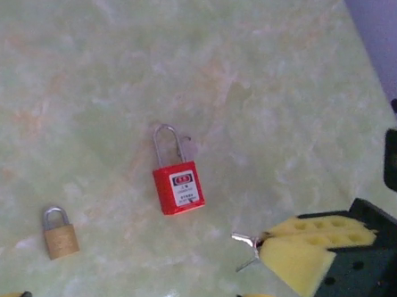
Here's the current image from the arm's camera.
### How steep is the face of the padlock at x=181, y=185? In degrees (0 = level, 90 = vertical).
1°

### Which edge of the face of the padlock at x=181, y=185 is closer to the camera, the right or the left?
the left edge

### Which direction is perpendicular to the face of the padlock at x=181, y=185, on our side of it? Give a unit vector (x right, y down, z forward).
(0.57, -0.21, -0.80)

